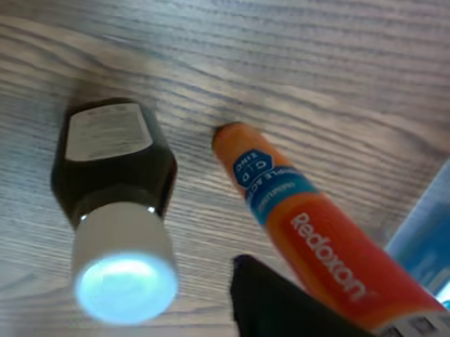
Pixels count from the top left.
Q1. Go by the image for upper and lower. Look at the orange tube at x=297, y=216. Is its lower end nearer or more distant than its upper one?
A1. Nearer.

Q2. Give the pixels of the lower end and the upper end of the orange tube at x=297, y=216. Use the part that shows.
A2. x=400, y=334 and x=221, y=128

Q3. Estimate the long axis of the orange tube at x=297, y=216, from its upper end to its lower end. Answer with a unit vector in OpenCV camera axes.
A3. [0.36, 0.53, -0.77]

